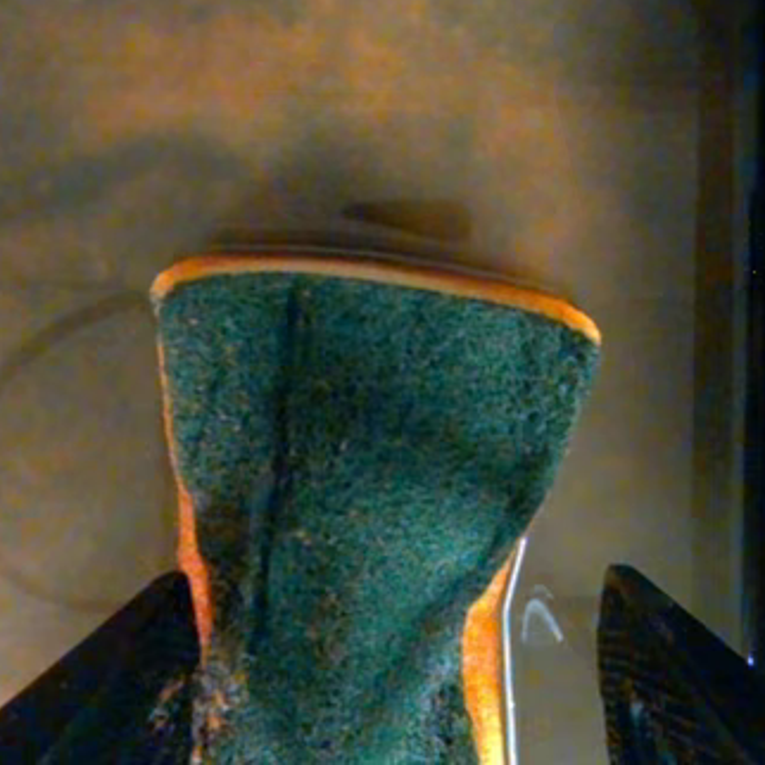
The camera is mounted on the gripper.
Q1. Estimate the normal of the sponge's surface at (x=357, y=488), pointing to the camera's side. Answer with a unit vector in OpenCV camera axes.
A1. [0.00, 0.13, -0.99]

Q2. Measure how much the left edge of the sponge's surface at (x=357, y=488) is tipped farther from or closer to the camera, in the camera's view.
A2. farther from the camera by 2 degrees

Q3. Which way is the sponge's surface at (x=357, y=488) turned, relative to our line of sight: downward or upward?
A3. downward

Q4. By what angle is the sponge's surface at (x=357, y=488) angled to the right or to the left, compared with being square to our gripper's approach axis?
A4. to the right by 2 degrees

